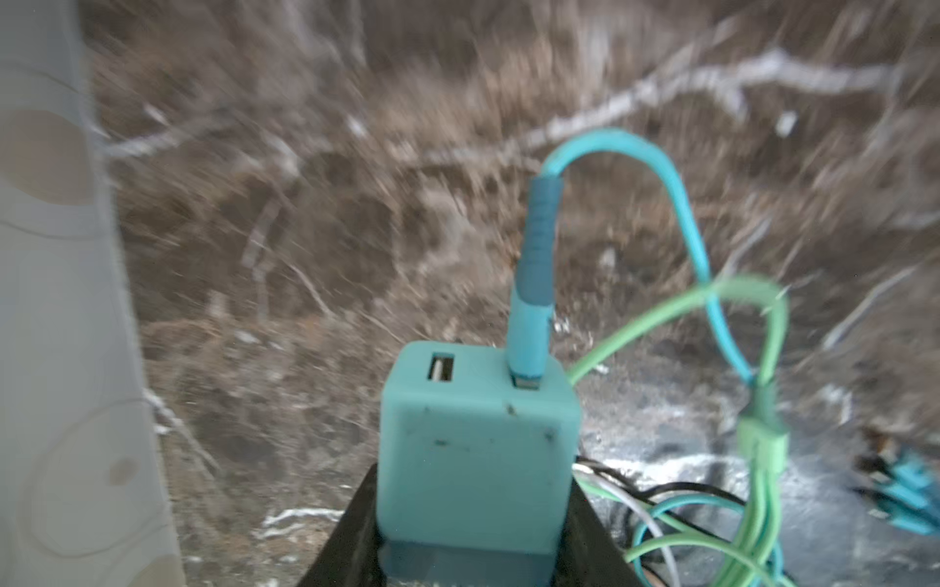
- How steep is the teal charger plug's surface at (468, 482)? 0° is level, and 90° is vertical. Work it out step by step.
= Normal (right, down, forward): (-0.01, 0.22, -0.98)
Up: (-0.18, 0.15, -0.97)
Result: 10°.
